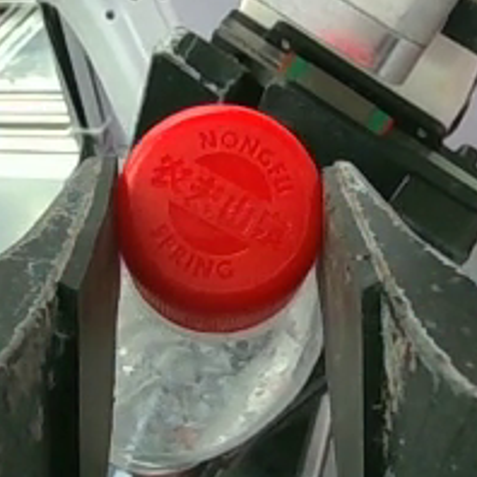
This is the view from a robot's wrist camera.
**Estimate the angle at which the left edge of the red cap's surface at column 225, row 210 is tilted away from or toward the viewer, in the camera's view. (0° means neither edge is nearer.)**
Toward the viewer by 4°.

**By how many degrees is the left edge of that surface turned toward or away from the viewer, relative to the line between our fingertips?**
Toward the viewer by 4°.

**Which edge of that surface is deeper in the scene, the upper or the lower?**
The upper edge.

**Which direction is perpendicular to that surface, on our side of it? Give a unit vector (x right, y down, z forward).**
[0.08, -0.18, -0.98]

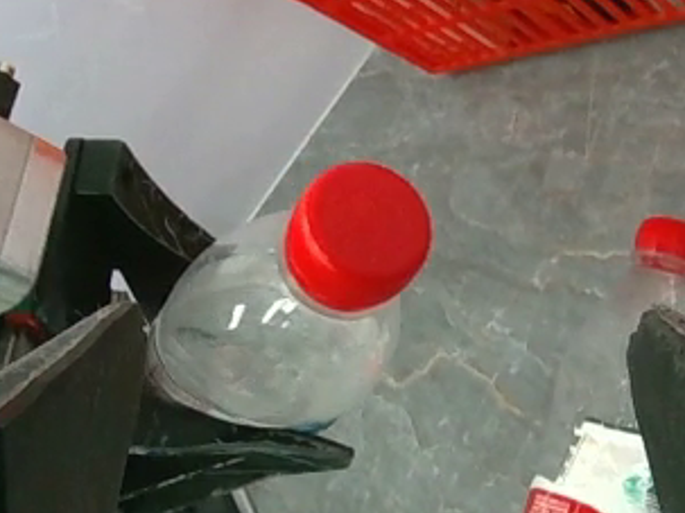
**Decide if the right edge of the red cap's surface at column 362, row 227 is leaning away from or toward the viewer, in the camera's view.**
Away from the viewer.

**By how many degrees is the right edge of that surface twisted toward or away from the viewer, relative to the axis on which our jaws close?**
Away from the viewer by 14°.

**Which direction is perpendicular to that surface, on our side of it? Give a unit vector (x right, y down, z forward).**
[0.19, -0.35, -0.92]

